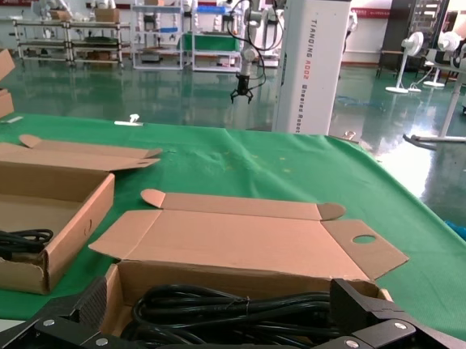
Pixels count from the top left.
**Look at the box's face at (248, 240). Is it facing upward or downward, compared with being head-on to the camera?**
Up.

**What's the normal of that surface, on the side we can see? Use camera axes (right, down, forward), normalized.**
x=0.06, y=-0.98, z=-0.21

